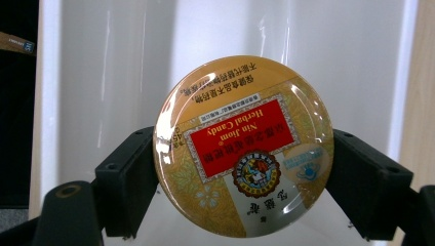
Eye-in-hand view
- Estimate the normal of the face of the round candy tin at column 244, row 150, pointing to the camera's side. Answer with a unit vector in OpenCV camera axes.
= x=0.05, y=0.00, z=-1.00
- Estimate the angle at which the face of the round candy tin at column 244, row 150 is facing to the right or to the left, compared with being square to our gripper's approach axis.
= To the right by 3°.
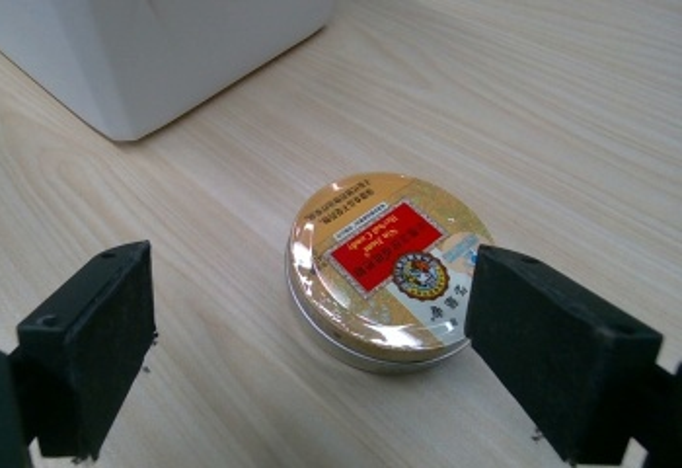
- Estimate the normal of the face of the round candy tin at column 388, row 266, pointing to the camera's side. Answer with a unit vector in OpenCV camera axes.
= x=0.13, y=-0.55, z=-0.83
